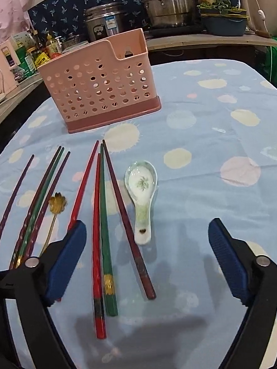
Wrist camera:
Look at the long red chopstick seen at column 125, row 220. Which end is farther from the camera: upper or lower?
the upper end
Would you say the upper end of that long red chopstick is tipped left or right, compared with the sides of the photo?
left
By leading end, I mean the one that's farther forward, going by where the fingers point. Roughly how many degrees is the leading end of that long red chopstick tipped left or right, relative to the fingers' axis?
21 degrees left
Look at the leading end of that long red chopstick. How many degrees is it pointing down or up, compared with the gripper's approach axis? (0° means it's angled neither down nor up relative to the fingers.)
29 degrees up
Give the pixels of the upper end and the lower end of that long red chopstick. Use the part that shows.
column 103, row 140 and column 152, row 299
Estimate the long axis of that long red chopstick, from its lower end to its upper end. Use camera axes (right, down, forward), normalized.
[-0.28, -0.70, 0.66]
